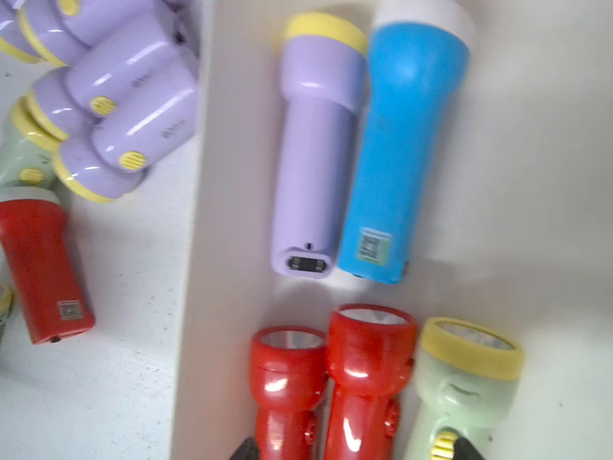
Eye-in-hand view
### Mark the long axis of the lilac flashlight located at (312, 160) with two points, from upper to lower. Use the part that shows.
(324, 13) and (303, 276)

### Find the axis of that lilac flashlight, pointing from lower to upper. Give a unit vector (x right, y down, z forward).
x=0.10, y=-0.99, z=-0.05

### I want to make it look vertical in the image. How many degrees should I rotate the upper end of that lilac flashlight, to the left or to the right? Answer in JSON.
{"turn": "left", "degrees": 5}

